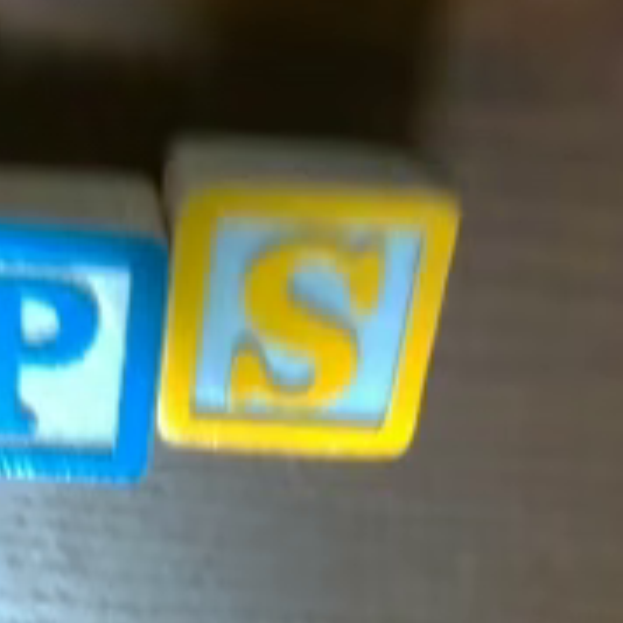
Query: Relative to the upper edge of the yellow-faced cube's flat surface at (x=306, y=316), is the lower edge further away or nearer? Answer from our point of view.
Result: Further away
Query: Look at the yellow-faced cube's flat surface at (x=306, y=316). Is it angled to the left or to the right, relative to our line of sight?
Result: To the right
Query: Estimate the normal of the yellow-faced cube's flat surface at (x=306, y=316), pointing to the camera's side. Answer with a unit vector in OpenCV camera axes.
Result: [0.14, 0.28, -0.95]
